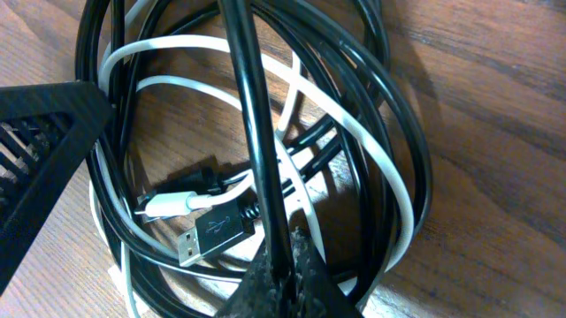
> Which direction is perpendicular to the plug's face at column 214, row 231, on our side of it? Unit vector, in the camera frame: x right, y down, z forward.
(-0.44, -0.20, -0.88)
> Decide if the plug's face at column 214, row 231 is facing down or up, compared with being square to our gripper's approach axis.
up
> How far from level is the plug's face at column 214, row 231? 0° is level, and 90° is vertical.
18 deg
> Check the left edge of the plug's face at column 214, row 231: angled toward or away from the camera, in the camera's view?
away
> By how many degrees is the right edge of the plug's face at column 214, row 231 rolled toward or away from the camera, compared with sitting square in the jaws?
toward by 26 deg
